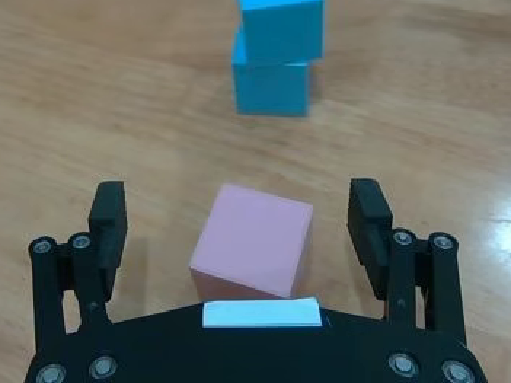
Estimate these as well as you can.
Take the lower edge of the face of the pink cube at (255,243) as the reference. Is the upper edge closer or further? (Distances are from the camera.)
Further
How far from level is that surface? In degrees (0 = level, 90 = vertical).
0°
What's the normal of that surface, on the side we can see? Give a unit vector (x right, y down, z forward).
[-0.06, -0.55, -0.83]
